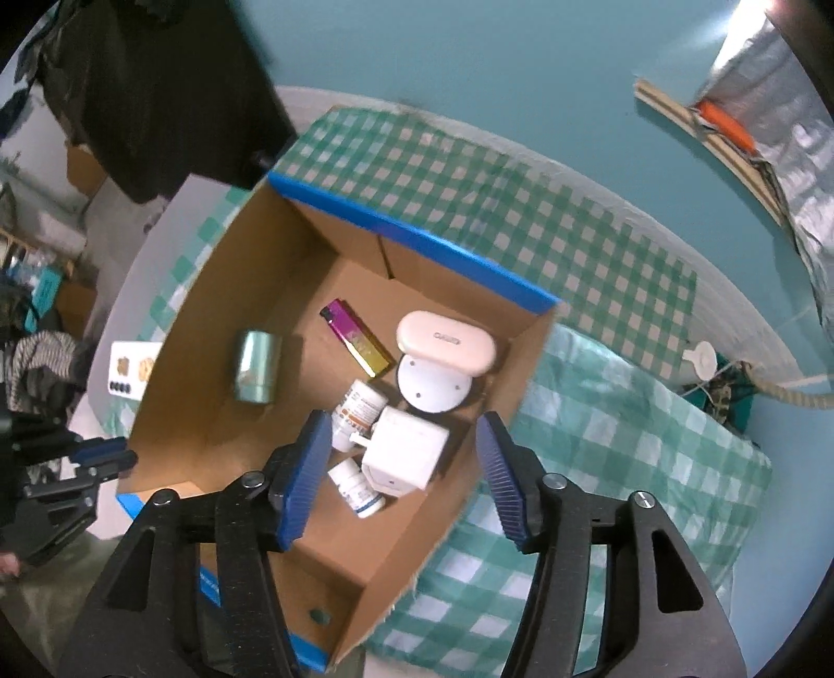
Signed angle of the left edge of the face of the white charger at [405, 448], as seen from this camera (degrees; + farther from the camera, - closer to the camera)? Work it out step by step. Normal (right, down, forward): [-0.09, -0.20, -0.98]
Result: 7
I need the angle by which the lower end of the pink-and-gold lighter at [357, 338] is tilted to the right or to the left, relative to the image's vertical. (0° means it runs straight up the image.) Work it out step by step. Ends: lower [386, 373]; upper [329, 303]
Result: 39 degrees right.
